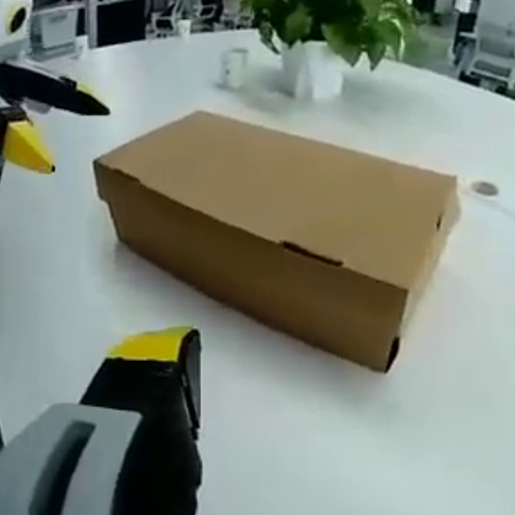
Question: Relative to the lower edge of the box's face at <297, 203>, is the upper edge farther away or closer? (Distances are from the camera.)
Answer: Farther away.

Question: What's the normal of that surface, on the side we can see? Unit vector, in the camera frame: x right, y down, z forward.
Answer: (-0.05, -0.76, -0.65)

